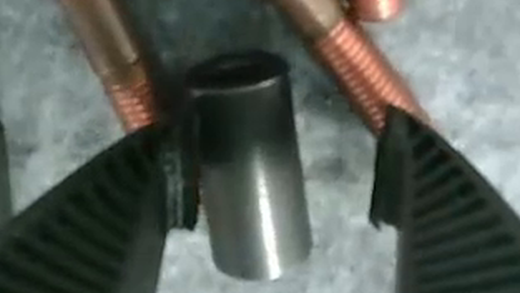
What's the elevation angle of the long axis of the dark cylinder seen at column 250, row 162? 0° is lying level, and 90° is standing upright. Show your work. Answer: Ends: upper column 234, row 53; lower column 267, row 279
Axis, lower to upper (right, down, forward): x=-0.13, y=-0.90, z=-0.42
Up: x=-0.09, y=0.47, z=-0.88
Result: 2°
